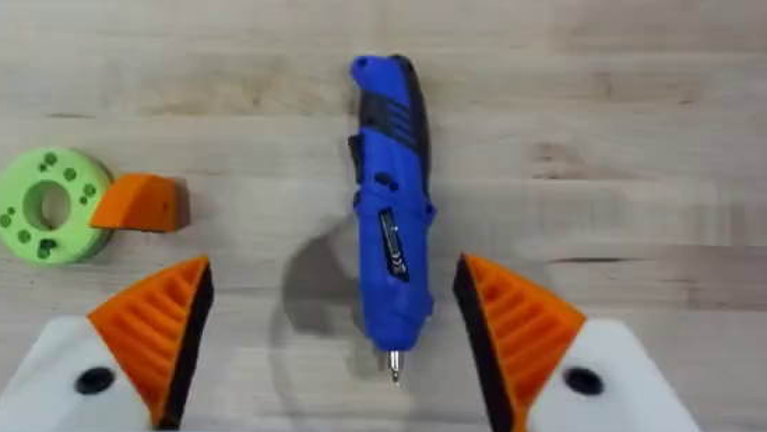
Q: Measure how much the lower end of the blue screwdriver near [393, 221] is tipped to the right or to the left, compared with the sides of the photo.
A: 0°
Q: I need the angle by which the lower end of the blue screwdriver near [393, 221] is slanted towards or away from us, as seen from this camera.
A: towards us by 6°
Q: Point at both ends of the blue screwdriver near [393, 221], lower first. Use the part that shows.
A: [394, 383] and [391, 54]
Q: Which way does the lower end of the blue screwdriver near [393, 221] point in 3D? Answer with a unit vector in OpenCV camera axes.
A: (0.01, 0.99, -0.11)
